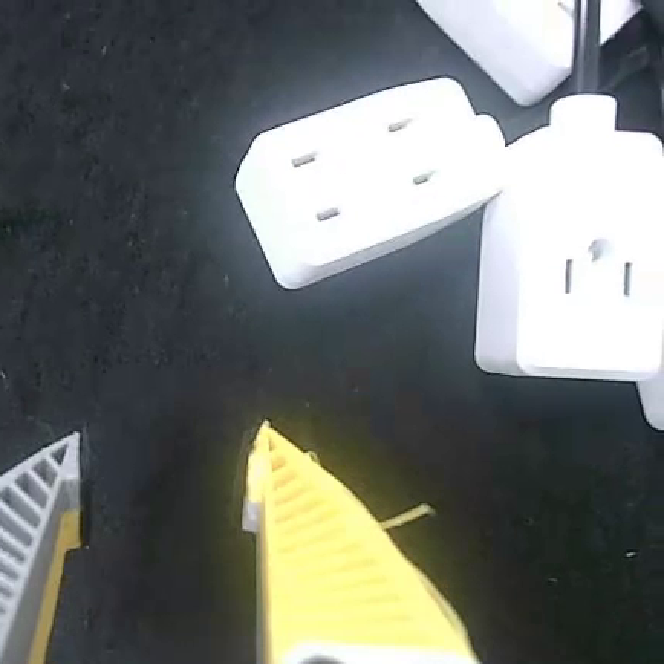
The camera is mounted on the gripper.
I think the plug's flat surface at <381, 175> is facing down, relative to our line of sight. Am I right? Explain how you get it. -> Normal (right, down, forward): [0.29, -0.17, -0.94]
Result: No
